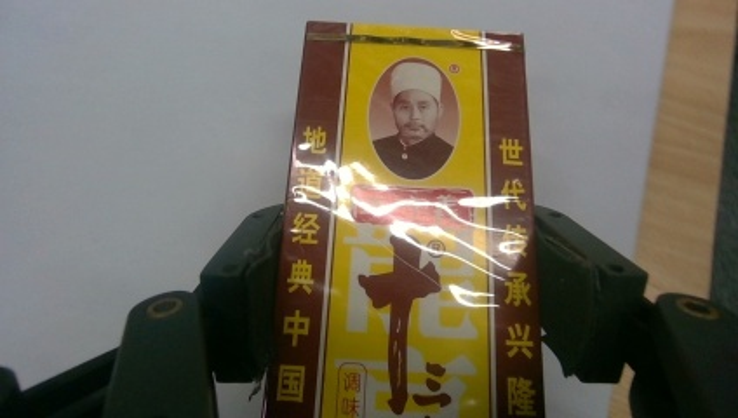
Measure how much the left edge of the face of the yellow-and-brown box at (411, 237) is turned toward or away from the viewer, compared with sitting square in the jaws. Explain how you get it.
Normal (right, down, forward): (0.00, -0.24, -0.97)
Line between the fingertips: (1.00, 0.01, 0.01)
Result: 1° away.
